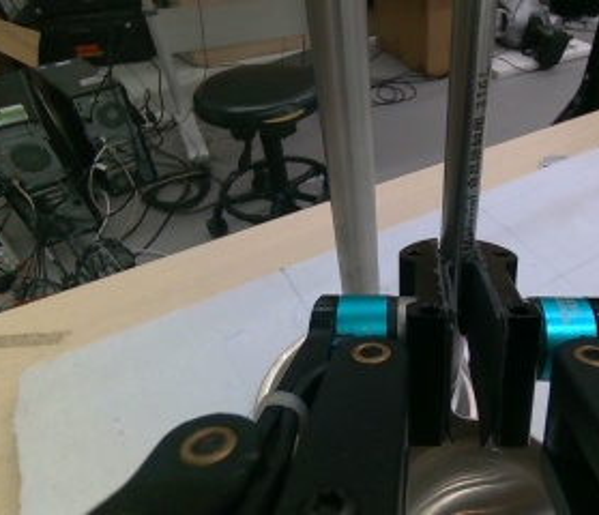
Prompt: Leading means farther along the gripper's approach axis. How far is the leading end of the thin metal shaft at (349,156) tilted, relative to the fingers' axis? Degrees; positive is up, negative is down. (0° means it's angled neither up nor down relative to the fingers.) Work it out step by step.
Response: Ends: lower (361,294); upper (336,0)
Axis, upper to lower (right, down, forward): [0.15, 0.75, 0.64]
Fingers: [0.22, -0.30, 0.93]
Result: -66

